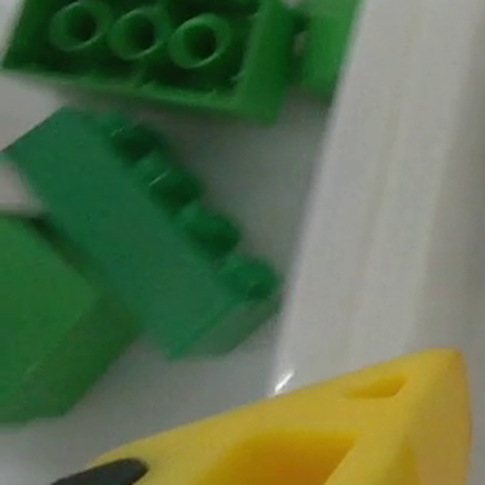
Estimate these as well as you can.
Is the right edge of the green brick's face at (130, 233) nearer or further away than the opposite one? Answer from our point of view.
Nearer.
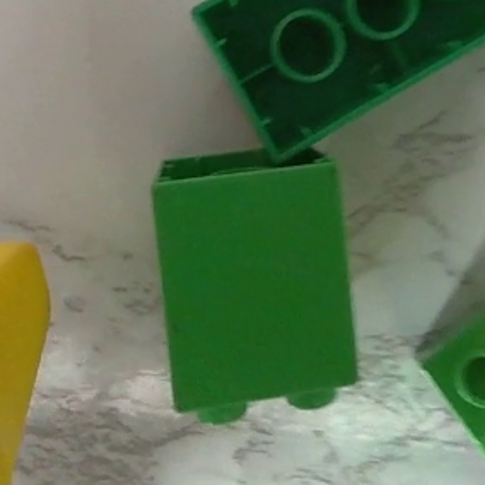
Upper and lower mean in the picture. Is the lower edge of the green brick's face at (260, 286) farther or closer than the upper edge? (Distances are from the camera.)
Farther.
